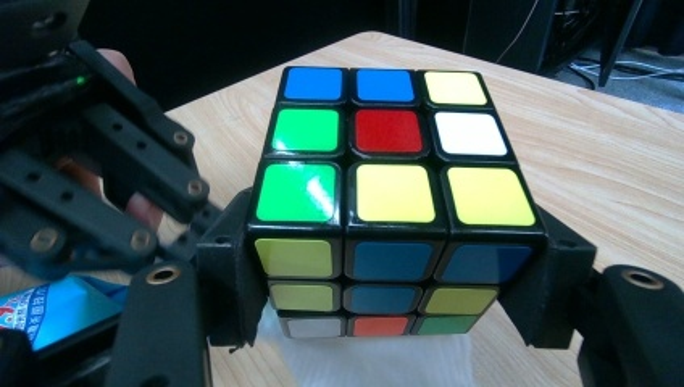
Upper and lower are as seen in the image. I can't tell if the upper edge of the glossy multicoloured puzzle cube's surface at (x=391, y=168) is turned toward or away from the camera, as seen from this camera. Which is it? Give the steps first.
Normal (right, down, forward): (0.03, -0.64, -0.77)
Result: away
